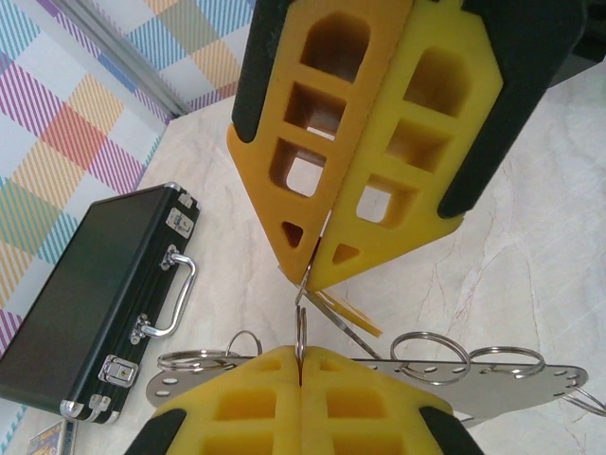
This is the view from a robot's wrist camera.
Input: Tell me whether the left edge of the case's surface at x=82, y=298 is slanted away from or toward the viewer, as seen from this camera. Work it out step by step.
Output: Normal (right, down, forward): x=-0.47, y=-0.53, z=-0.70
Result: away from the viewer
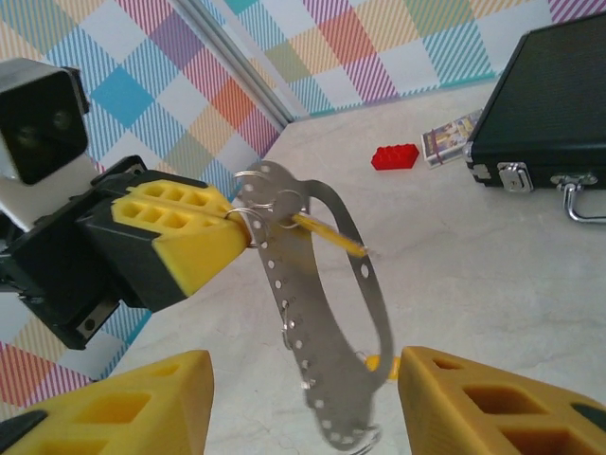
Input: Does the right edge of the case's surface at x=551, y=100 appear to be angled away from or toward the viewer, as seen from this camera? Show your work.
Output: Normal (right, down, forward): x=-0.59, y=-0.59, z=-0.56
Result: toward the viewer
